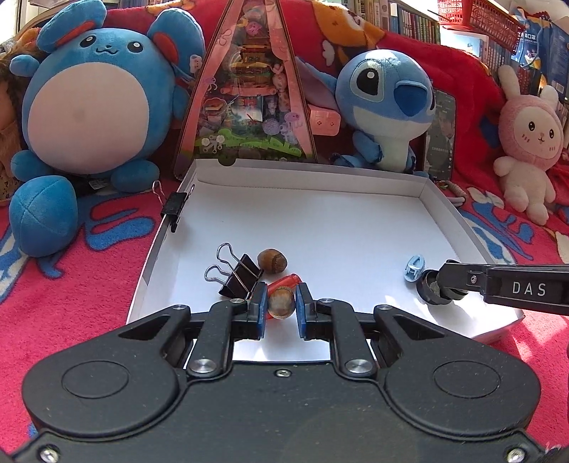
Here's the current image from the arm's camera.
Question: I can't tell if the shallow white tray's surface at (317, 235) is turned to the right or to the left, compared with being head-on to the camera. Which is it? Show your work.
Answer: Normal (right, down, forward): (0.12, -0.75, -0.65)
Result: right

